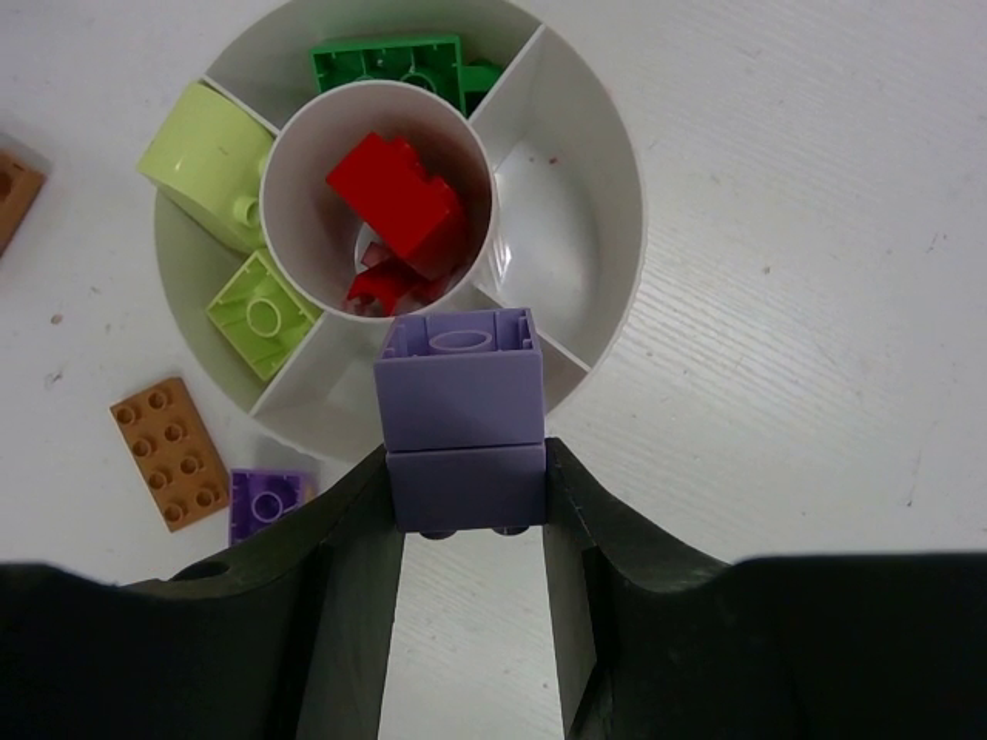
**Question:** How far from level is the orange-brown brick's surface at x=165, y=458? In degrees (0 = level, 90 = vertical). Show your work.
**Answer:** Normal (right, down, forward): (-0.02, 0.00, -1.00)
Up: (-0.02, 0.03, -1.00)
Result: 1 degree

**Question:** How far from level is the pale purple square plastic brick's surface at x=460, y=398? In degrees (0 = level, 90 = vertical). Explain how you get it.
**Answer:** Normal (right, down, forward): (-0.01, 0.37, -0.93)
Up: (-0.02, 0.03, -1.00)
Result: 20 degrees

